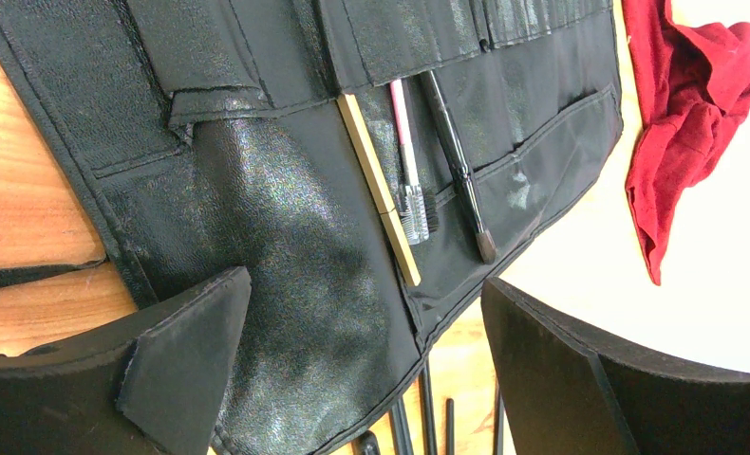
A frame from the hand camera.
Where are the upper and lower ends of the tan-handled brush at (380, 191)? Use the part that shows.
(344, 93) and (415, 285)
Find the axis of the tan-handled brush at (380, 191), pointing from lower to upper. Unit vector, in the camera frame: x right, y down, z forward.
x=-0.34, y=-0.90, z=-0.27
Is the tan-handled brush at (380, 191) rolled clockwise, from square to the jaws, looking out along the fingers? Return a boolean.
false
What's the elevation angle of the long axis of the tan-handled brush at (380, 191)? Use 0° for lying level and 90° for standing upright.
2°
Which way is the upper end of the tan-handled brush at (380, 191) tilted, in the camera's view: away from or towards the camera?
towards the camera
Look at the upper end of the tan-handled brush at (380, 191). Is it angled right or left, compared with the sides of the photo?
left
